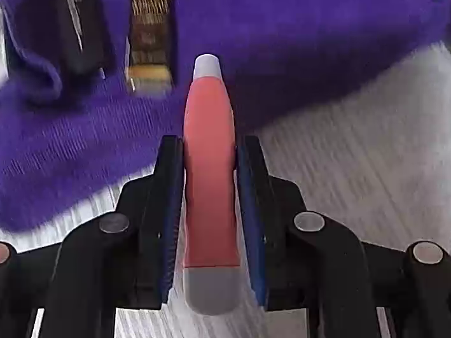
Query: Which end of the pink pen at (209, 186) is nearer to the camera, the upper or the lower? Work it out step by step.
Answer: Ends: upper (207, 55); lower (211, 315)
Axis, lower to upper (right, down, forward): [-0.03, -0.97, 0.23]
Result: Lower.
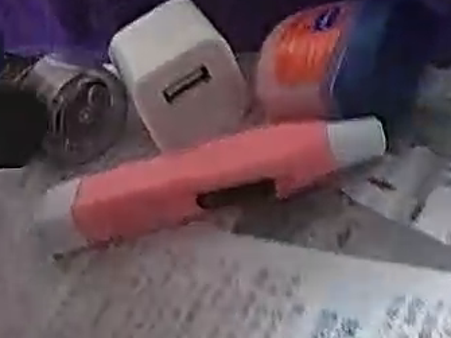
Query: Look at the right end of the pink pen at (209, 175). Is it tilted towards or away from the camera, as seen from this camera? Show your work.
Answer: Ends: right (383, 127); left (39, 229)
Axis, left to right (right, down, forward): [0.92, -0.25, -0.31]
Result: Towards.
